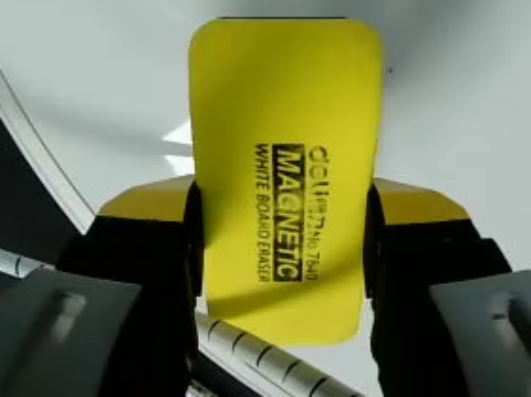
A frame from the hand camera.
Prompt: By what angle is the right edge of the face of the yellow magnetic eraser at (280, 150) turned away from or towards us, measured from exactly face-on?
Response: 1 deg towards.

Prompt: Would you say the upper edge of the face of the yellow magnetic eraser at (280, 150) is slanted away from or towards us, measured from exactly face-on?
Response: Towards.

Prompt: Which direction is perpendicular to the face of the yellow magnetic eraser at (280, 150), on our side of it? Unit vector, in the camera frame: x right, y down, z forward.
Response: x=-0.05, y=0.43, z=-0.90

